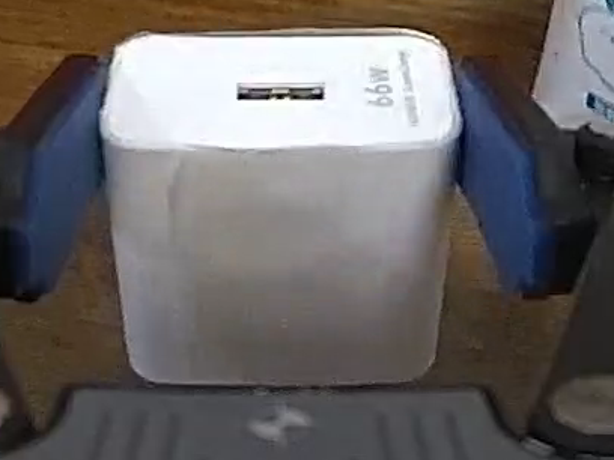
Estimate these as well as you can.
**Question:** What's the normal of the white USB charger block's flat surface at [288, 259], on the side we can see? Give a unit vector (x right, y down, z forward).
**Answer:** x=0.05, y=0.64, z=-0.77

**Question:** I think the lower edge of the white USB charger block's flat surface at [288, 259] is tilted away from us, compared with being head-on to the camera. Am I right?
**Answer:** Yes.

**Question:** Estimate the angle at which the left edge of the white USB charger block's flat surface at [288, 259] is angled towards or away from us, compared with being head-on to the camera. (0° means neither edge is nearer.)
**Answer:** Towards by 3°.

